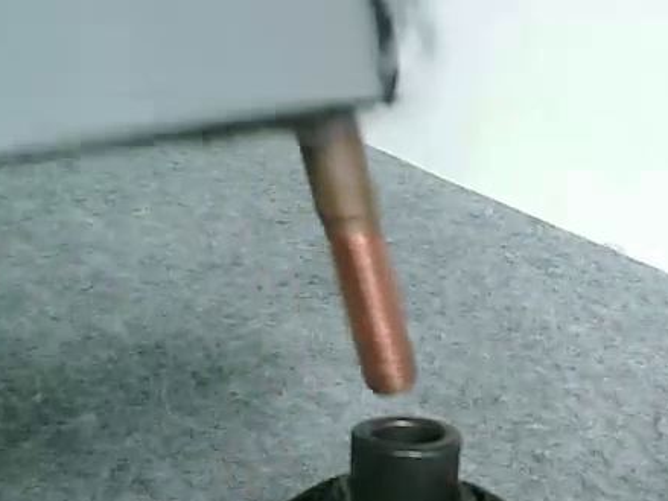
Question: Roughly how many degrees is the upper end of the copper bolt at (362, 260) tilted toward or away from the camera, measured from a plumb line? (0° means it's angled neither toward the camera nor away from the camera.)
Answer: away from the camera by 28 deg

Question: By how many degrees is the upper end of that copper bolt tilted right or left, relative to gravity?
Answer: left by 22 deg

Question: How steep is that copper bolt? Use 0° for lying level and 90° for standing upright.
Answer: 56 deg

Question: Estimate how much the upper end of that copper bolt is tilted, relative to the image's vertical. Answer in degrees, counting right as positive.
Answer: -14

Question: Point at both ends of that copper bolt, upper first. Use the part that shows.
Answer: (326, 116) and (396, 393)

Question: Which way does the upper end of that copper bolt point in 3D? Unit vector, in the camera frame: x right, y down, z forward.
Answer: [-0.24, -0.97, 0.01]

